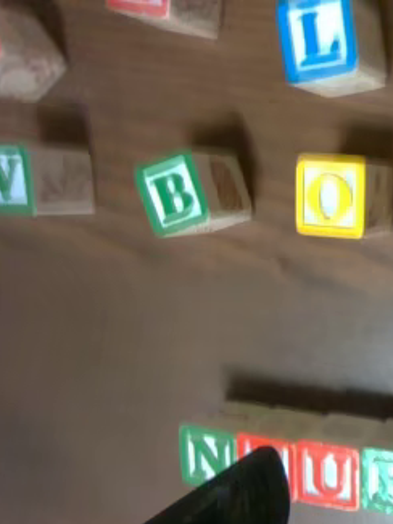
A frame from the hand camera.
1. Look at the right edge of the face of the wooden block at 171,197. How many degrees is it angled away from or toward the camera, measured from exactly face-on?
toward the camera by 42 degrees
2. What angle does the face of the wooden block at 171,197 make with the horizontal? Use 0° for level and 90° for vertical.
1 degree
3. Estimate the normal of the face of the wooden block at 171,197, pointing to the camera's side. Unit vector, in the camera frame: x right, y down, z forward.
x=-0.64, y=0.14, z=-0.75
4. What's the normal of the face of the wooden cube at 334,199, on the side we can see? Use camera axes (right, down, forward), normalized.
x=-0.66, y=0.12, z=-0.74
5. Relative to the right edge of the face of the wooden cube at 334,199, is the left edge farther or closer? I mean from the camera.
farther
